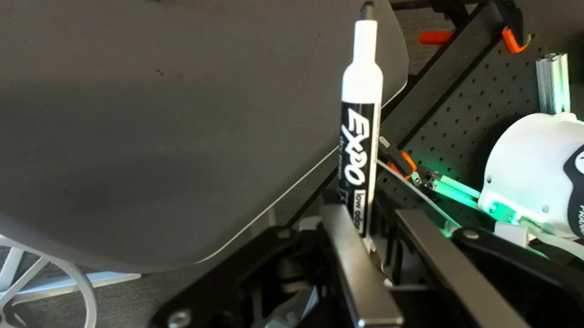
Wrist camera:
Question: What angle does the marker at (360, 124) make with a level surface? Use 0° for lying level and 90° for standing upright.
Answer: 7 degrees

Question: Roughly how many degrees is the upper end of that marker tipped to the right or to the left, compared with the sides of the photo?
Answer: 3 degrees to the right

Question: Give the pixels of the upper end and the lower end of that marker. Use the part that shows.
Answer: (366, 1) and (354, 236)

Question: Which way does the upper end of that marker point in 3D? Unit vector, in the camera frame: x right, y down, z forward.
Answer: [0.00, -0.97, -0.22]

